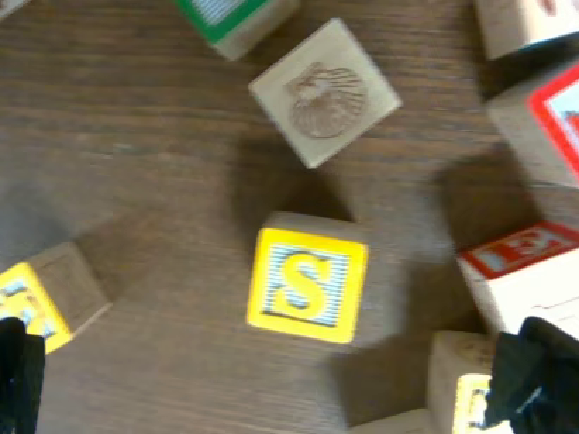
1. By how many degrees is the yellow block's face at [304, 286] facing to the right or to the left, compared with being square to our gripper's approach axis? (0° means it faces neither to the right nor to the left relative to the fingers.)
10° left
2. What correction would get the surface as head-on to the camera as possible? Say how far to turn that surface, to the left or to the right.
Turn it 3° right
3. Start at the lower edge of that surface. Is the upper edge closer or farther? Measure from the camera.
Closer
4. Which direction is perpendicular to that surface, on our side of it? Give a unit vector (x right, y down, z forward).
(-0.07, 0.20, -0.98)
